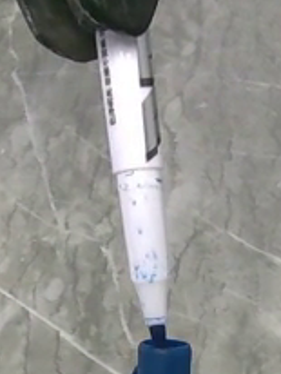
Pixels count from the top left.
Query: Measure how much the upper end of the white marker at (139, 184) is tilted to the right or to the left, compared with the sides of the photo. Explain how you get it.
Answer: Ends: upper (121, 29); lower (156, 326)
Result: Left by 7 deg
